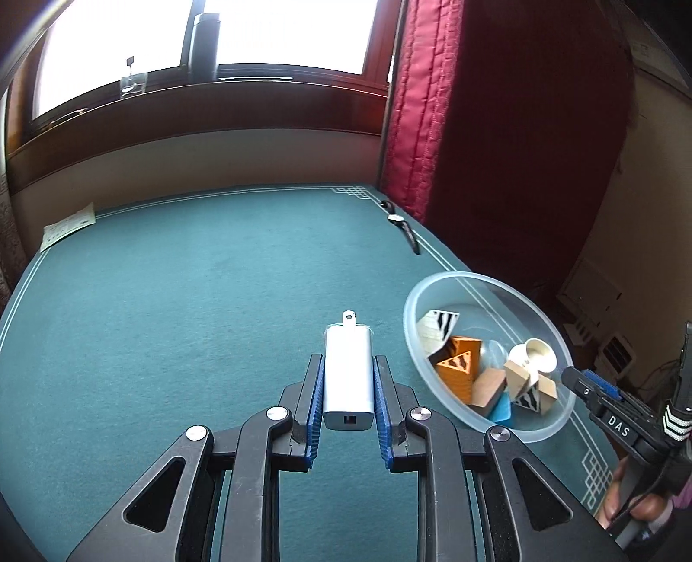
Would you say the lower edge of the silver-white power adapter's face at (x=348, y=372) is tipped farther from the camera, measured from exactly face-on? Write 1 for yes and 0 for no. 0
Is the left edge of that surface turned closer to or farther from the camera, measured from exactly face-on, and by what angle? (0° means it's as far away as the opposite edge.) closer by 8°
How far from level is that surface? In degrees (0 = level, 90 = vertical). 7°
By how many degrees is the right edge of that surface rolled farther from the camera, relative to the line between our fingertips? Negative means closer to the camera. 6
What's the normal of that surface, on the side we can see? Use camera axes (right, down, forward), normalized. [0.12, -0.70, -0.70]
